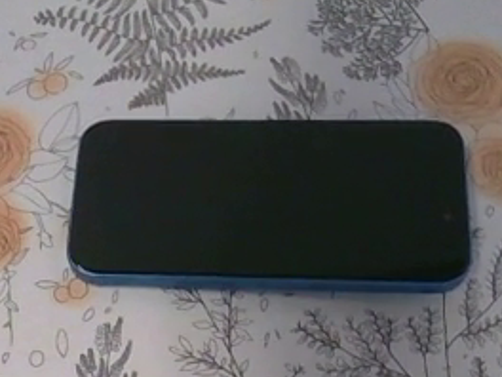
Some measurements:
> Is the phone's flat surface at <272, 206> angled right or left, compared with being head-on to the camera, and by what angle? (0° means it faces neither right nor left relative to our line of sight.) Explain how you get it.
Normal (right, down, forward): [0.06, -0.55, -0.83]
Result: 6° right
